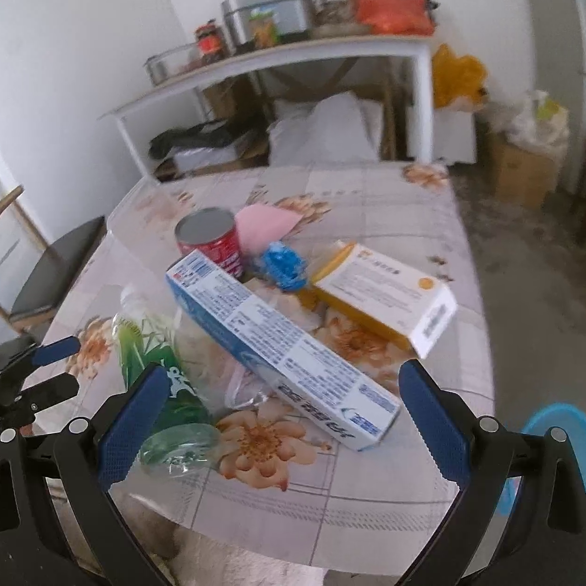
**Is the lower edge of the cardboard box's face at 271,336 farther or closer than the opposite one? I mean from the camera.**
Closer

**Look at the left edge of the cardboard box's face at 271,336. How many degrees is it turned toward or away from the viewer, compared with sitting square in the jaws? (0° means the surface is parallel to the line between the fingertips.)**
1° toward the viewer

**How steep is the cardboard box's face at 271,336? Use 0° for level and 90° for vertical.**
16°

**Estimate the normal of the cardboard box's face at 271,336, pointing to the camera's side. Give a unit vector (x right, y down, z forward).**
(0.05, -0.54, -0.84)

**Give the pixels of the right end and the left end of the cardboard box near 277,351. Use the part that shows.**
383,435 and 177,260

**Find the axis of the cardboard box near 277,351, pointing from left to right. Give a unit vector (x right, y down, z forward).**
(0.76, 0.58, -0.29)

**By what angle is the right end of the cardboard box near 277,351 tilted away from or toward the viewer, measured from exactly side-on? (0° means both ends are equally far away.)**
15° toward the viewer

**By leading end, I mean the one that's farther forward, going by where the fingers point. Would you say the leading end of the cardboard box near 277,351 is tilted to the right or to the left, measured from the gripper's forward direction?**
To the left

